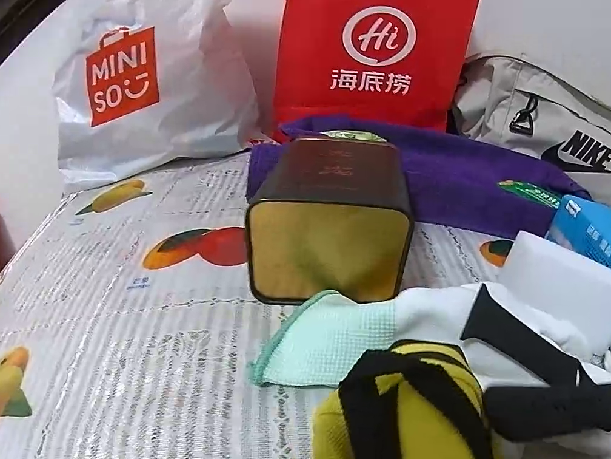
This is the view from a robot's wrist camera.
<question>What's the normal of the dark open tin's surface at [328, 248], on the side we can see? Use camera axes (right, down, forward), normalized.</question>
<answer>[-0.12, 0.48, -0.87]</answer>
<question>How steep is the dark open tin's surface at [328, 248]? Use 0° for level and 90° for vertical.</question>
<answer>89 degrees</answer>
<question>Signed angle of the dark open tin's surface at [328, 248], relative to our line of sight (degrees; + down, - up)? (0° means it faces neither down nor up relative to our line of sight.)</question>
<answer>32</answer>
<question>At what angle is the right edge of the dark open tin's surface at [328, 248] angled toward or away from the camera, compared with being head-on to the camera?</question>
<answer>Toward the camera by 5 degrees</answer>
